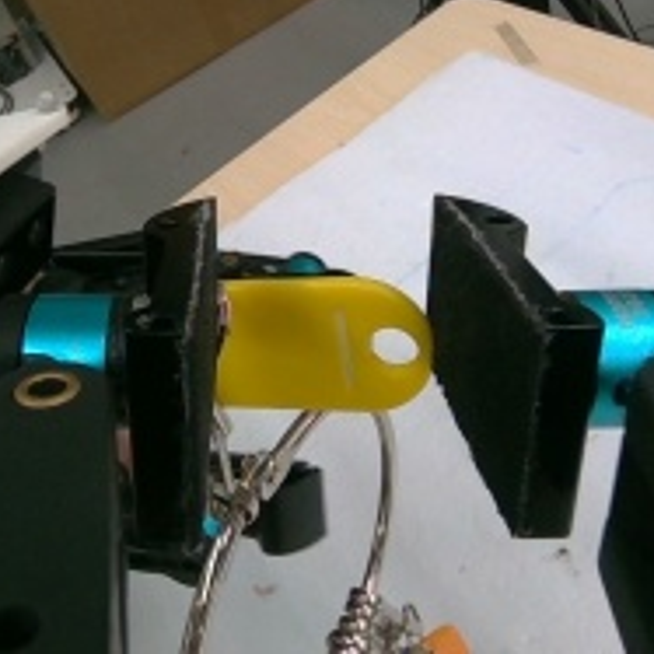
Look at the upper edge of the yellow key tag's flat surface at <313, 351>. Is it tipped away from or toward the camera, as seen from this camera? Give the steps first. Normal (right, down, forward): x=-0.03, y=0.37, z=-0.93
Result: Toward
